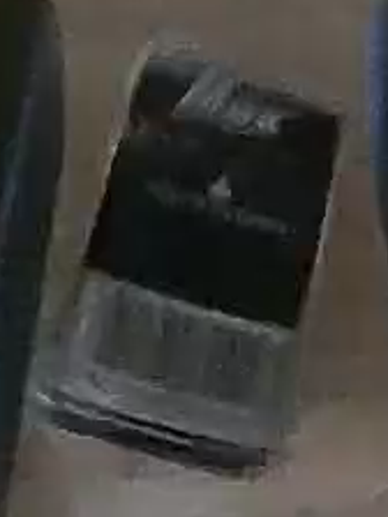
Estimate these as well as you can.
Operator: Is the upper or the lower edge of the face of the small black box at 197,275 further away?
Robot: the upper edge
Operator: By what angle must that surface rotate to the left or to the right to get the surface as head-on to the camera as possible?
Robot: turn it 4 degrees to the left
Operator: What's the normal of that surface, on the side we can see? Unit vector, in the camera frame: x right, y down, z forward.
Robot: [0.06, -0.31, -0.95]
